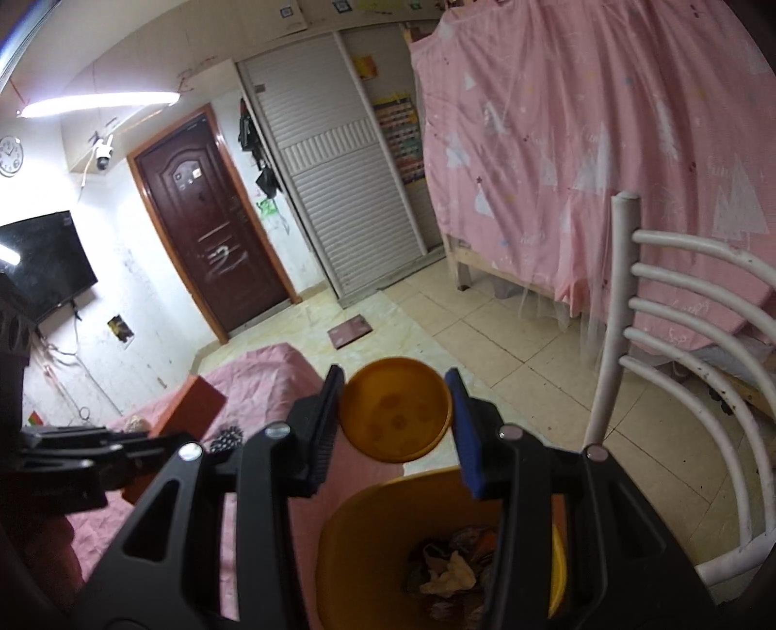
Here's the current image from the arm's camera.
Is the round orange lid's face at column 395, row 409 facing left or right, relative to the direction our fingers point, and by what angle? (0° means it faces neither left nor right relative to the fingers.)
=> left by 3 degrees
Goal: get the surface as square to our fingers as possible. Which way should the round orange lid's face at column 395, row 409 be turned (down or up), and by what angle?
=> turn it down by 40 degrees
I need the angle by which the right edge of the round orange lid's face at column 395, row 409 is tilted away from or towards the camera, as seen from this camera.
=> towards by 1 degree
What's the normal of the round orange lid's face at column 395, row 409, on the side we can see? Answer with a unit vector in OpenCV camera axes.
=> (-0.05, -0.39, -0.92)
